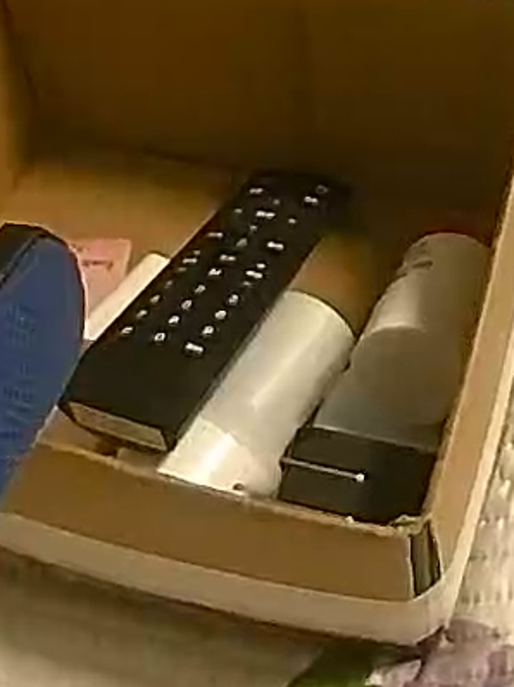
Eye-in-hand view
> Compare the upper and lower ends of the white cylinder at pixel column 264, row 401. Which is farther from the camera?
The upper end.
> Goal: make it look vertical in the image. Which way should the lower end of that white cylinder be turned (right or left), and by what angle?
Turn it right by 34 deg.
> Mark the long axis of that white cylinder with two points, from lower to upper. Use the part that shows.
column 200, row 496 and column 328, row 305
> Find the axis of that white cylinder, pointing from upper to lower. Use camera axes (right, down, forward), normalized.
[-0.47, 0.66, -0.59]
